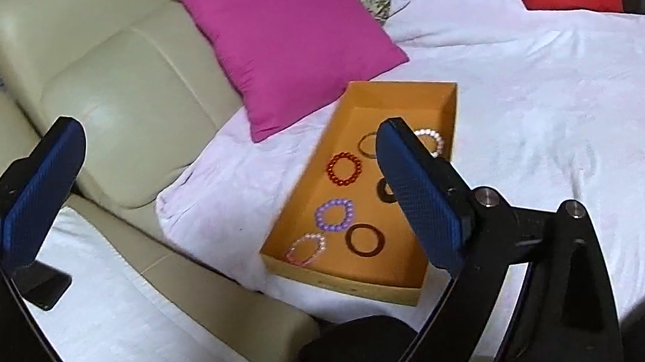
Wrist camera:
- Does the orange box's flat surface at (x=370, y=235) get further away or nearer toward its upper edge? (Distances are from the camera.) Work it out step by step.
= Normal (right, down, forward): (-0.13, -0.64, -0.76)
Result: further away
